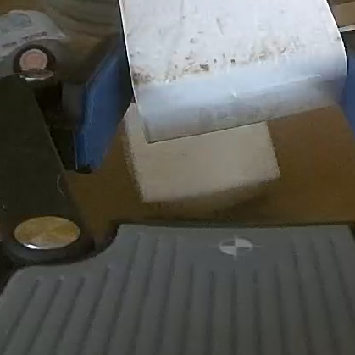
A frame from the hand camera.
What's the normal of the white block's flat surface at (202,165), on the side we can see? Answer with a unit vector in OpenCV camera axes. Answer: (-0.05, -0.15, -0.99)
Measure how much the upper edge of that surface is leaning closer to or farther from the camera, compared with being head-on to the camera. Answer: 10 deg farther
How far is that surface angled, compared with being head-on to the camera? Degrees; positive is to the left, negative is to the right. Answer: 1
